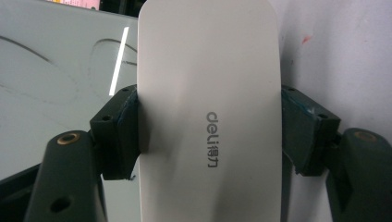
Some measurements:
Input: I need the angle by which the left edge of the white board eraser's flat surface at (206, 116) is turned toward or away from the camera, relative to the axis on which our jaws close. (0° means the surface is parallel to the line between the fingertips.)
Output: Away from the camera by 1°
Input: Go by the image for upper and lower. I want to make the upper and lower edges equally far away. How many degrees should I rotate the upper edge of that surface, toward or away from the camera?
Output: Turn it away from the camera by 2°
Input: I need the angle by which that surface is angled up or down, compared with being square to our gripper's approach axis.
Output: Up by 16°
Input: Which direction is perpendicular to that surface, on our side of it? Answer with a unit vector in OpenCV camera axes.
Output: [-0.02, 0.02, -1.00]
